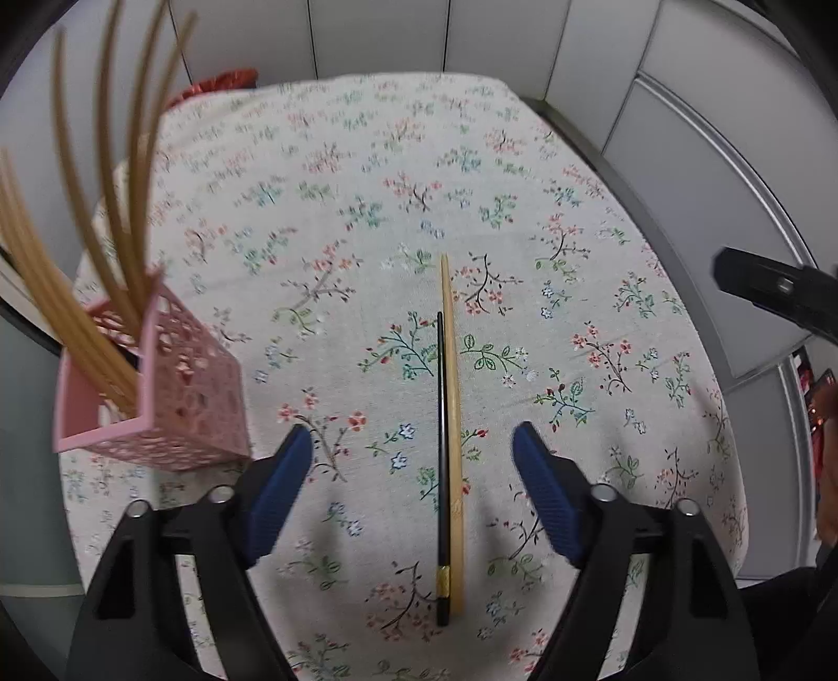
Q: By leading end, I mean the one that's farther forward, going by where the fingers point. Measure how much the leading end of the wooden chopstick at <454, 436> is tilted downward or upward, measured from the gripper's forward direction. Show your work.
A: Ends: upper <443, 254>; lower <456, 614>
Axis, lower to upper (right, down, forward): [-0.02, -0.90, 0.43]
Fingers: [-0.03, -0.25, 0.97]
Result: 50° up
